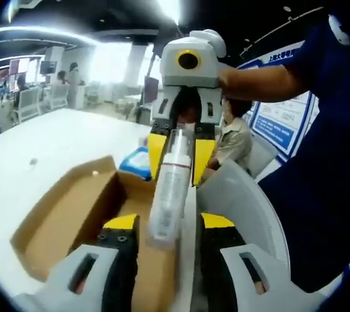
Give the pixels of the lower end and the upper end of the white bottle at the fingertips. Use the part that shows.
(159, 247) and (183, 129)
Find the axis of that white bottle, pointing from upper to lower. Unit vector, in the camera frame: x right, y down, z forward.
[-0.18, 0.90, -0.40]
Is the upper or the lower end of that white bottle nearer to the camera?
The lower end.
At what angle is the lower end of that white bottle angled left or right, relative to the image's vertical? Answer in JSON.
{"direction": "left", "degrees": 12}
